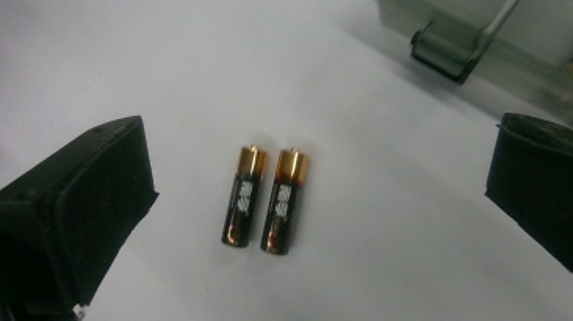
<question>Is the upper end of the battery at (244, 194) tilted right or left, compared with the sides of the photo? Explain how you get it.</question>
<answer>Ends: upper (256, 146); lower (232, 246)
Result: Right</answer>
